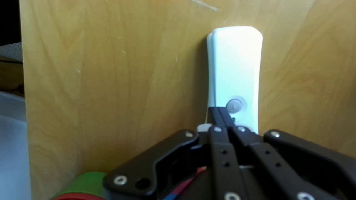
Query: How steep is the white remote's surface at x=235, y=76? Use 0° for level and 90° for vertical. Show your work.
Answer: Normal (right, down, forward): (0.01, 0.27, -0.96)
Up: (-0.09, 0.43, -0.90)
Result: 11 degrees
